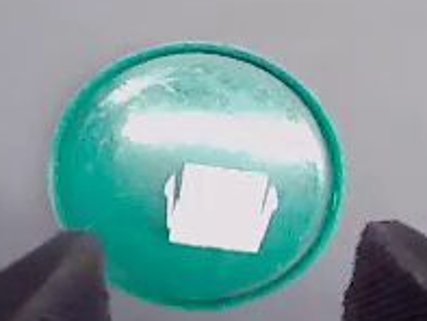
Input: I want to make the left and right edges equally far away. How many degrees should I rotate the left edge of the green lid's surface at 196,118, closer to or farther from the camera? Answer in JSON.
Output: {"turn": "closer", "degrees": 1}
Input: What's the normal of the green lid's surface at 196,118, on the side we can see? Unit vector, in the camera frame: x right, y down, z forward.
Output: (0.00, 0.07, -1.00)
